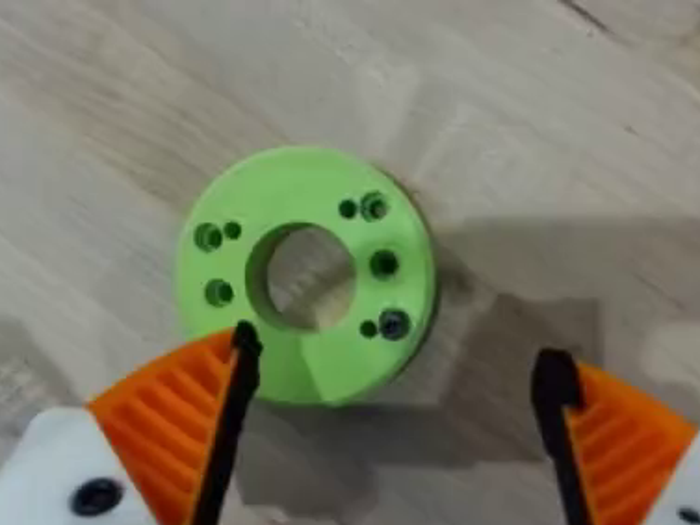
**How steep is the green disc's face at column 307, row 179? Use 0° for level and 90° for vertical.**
1°

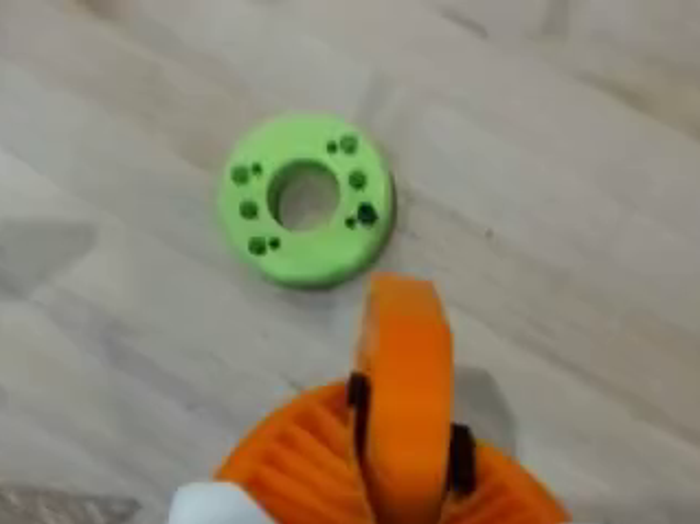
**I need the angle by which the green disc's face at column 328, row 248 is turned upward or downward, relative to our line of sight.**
upward by 15°

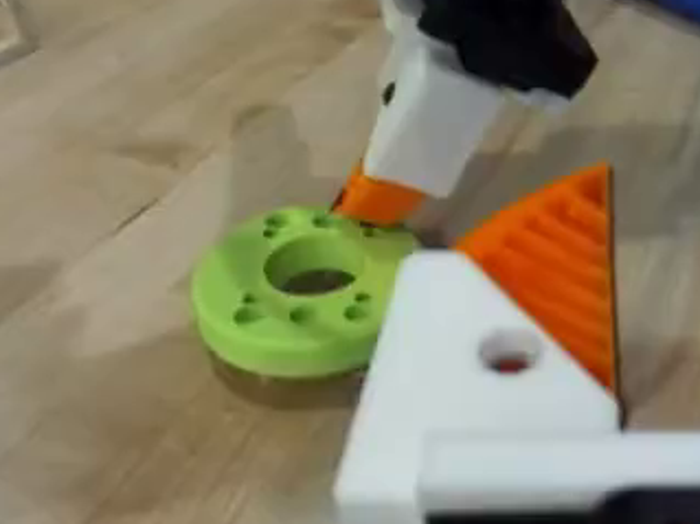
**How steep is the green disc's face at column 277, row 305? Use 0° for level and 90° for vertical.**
5°

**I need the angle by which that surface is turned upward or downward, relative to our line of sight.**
upward by 45°

